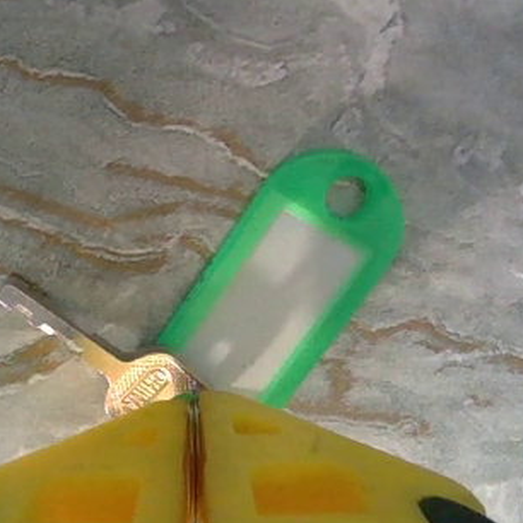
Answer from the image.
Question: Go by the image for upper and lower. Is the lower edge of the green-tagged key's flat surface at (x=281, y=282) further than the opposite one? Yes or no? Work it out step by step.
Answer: Normal (right, down, forward): (0.19, 0.39, -0.90)
Result: yes

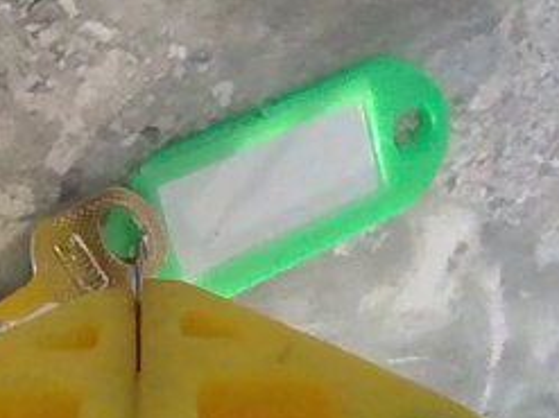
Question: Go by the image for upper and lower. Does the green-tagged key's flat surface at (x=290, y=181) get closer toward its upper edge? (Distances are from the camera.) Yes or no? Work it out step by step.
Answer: Normal (right, down, forward): (0.50, 0.41, -0.76)
Result: yes

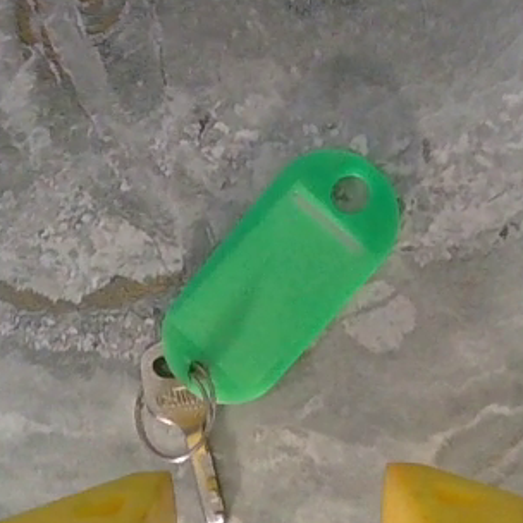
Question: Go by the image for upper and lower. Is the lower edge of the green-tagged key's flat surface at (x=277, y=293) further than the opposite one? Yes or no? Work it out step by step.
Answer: Normal (right, down, forward): (-0.17, 0.15, -0.97)
Result: yes

